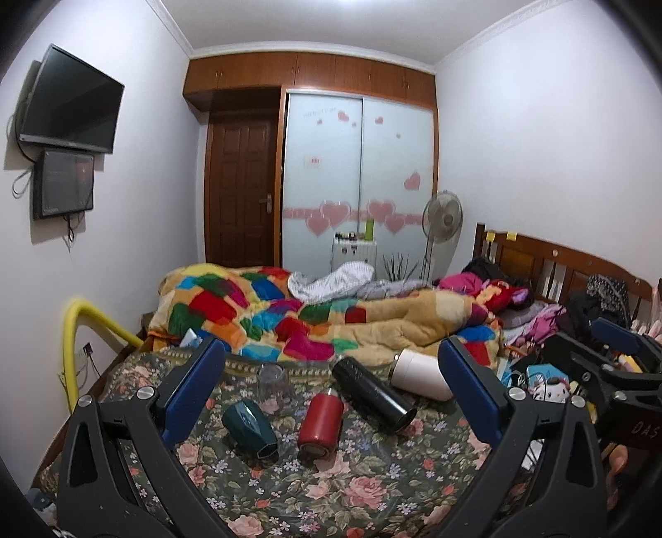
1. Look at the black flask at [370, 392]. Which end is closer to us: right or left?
The right end.
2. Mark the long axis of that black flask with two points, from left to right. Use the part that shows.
[333, 358] and [408, 424]
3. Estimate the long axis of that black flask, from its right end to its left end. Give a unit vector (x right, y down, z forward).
x=-0.54, y=-0.28, z=0.79
